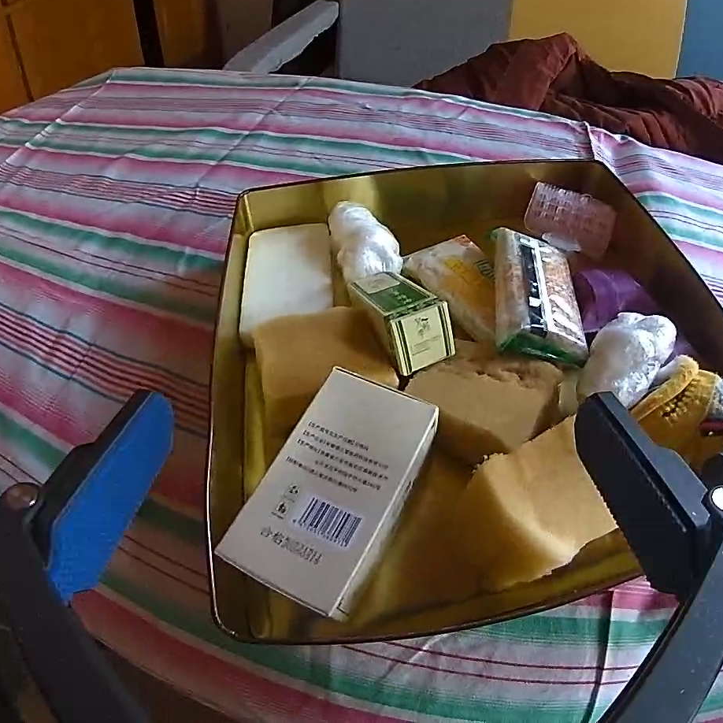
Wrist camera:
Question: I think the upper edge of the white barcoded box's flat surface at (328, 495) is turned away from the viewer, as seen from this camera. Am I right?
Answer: yes

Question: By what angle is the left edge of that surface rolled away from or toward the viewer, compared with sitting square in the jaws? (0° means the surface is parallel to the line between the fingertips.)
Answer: away by 4 degrees

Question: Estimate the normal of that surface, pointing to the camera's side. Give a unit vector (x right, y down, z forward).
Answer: [-0.07, -0.57, -0.82]

